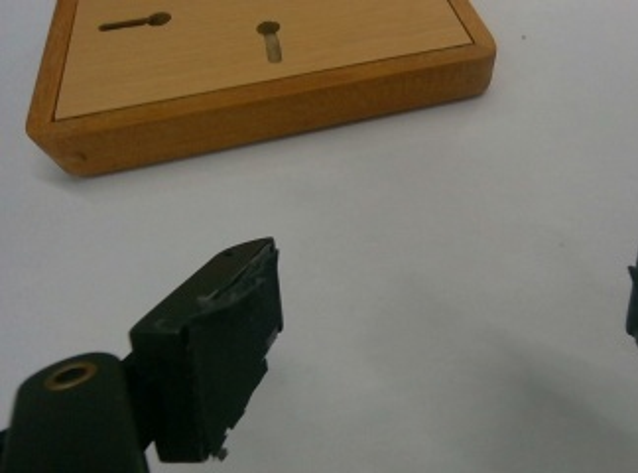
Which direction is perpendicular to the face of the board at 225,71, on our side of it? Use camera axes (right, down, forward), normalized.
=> x=-0.17, y=-0.49, z=-0.85
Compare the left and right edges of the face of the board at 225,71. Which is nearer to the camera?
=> right
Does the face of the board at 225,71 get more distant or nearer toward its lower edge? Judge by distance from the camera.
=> nearer
